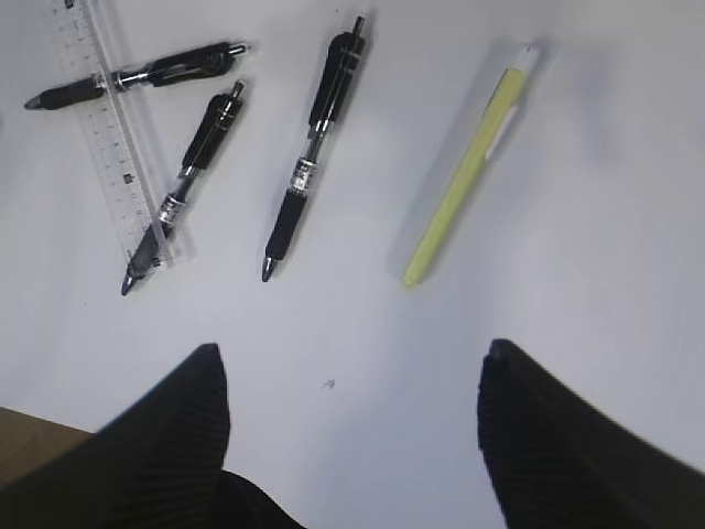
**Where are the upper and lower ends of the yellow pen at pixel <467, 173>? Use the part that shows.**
<533, 47> and <409, 286>

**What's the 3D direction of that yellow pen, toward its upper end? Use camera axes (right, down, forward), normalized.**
(0.40, -0.85, -0.33)

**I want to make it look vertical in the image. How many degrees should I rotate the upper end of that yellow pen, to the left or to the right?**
Turn it left by 27 degrees

